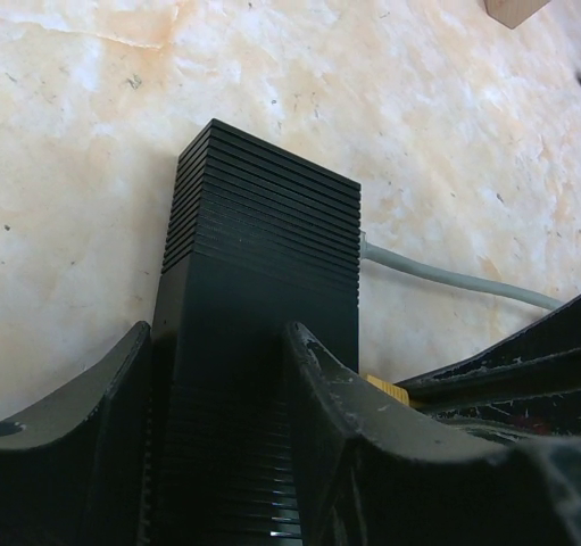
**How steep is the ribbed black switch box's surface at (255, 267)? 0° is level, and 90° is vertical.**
3 degrees

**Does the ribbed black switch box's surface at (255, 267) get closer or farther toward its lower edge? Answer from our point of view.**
closer

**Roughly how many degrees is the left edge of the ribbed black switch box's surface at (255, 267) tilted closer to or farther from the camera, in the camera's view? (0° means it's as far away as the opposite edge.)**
32 degrees closer

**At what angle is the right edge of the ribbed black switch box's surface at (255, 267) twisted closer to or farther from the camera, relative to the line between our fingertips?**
27 degrees farther

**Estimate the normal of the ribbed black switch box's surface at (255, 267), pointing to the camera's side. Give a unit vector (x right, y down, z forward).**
(0.57, -0.27, -0.77)

